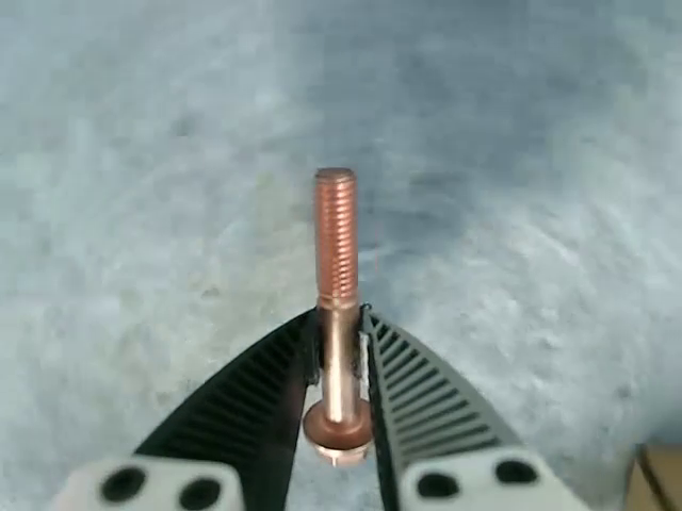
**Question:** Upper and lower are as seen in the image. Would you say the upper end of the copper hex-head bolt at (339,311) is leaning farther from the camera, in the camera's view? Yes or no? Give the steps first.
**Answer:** Ends: upper (339,168); lower (338,464)
Axis, lower to upper (right, down, forward): (0.00, -0.97, -0.23)
Result: no

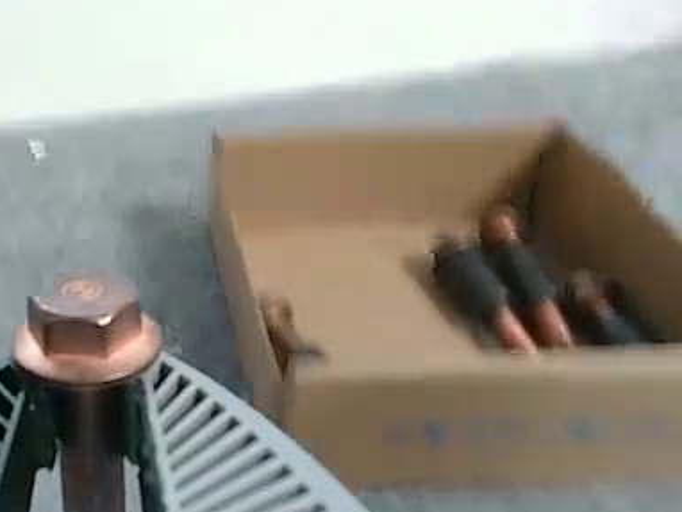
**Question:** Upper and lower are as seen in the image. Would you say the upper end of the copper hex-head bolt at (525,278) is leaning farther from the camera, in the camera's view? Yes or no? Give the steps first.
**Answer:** Ends: upper (487,211); lower (565,348)
Axis, lower to upper (right, down, forward): (-0.19, -0.64, 0.75)
Result: yes

